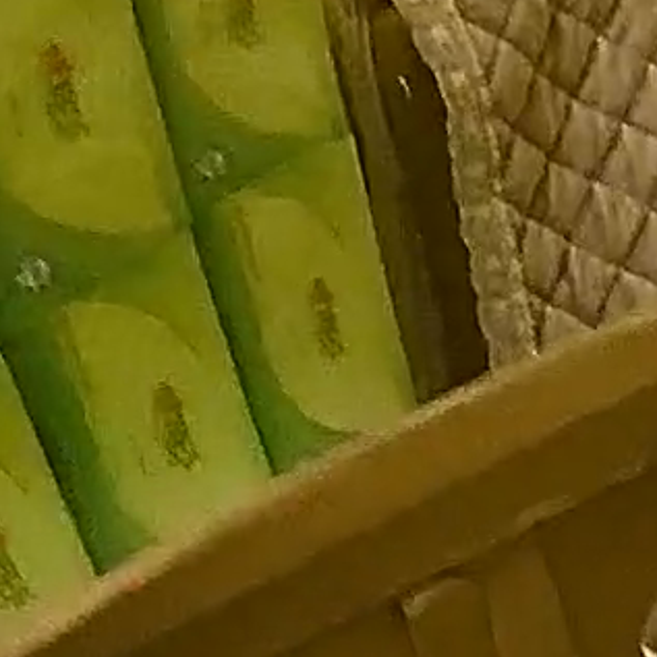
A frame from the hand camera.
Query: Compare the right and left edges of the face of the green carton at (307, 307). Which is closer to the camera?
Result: Left.
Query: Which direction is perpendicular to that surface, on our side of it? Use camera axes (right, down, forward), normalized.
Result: (0.68, 0.09, -0.73)
